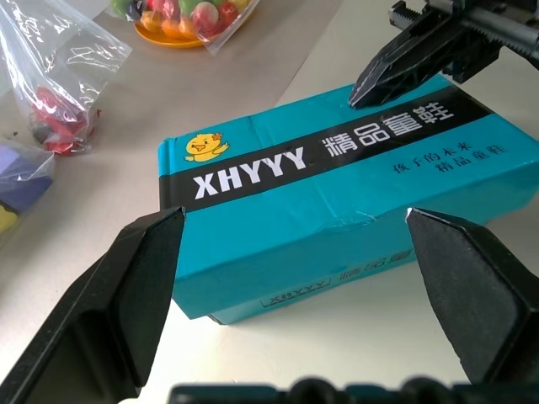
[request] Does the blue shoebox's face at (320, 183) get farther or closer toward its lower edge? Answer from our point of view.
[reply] Closer
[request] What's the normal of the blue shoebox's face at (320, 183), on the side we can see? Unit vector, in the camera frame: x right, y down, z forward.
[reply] (-0.19, -0.62, -0.76)
